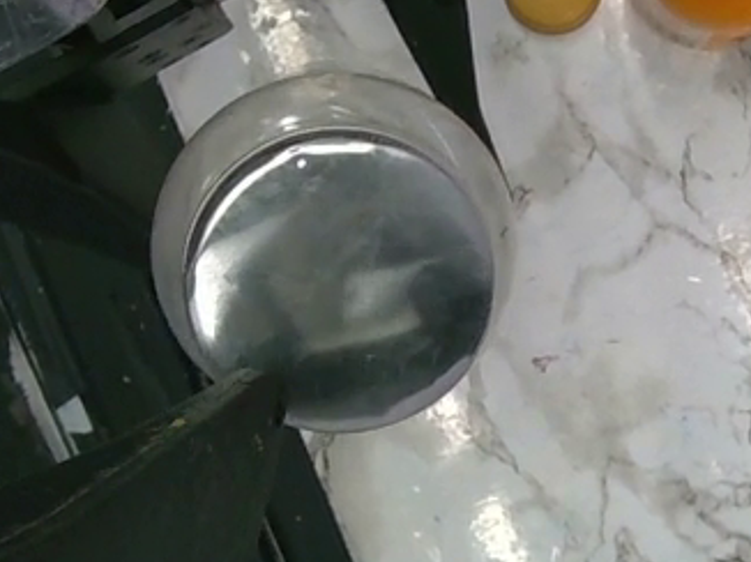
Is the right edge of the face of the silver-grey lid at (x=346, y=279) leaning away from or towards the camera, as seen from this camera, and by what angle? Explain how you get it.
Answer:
Normal (right, down, forward): (0.04, 0.20, -0.98)
Result: away by 1°
